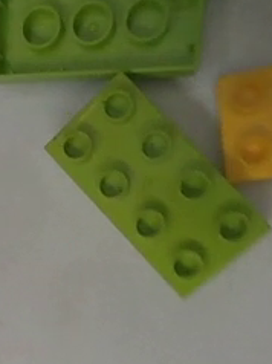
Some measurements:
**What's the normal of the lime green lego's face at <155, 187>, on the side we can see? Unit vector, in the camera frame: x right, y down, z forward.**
(-0.09, -0.05, -1.00)

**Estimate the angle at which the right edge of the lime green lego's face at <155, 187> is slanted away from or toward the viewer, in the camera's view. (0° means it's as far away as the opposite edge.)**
toward by 3 degrees

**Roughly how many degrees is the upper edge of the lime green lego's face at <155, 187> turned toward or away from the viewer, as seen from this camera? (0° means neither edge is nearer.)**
away by 2 degrees

